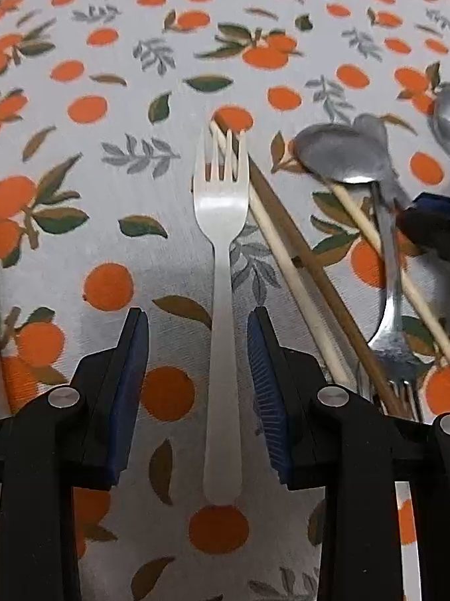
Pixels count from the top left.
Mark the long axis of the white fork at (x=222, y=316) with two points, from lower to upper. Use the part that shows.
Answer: (x=221, y=505) and (x=221, y=124)
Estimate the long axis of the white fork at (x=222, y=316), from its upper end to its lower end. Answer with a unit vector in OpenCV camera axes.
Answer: x=0.01, y=0.96, z=-0.29
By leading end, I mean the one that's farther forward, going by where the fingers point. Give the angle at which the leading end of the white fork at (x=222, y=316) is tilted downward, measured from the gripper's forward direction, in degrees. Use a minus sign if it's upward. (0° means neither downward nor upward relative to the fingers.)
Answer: -47
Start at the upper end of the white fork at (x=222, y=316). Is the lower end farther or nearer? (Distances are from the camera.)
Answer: Nearer.
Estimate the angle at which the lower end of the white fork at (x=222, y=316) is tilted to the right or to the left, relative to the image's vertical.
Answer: 0°.
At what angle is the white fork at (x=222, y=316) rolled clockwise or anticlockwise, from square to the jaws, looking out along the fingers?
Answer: 1° clockwise.
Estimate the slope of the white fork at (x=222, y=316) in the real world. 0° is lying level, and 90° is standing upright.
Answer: 1°.
